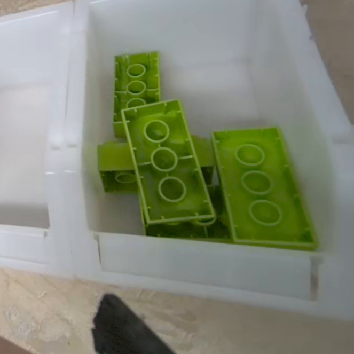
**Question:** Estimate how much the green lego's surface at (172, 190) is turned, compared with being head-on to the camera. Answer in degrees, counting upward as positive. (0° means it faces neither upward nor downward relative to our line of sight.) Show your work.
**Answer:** Normal (right, down, forward): x=0.18, y=-0.25, z=-0.95
Result: 13

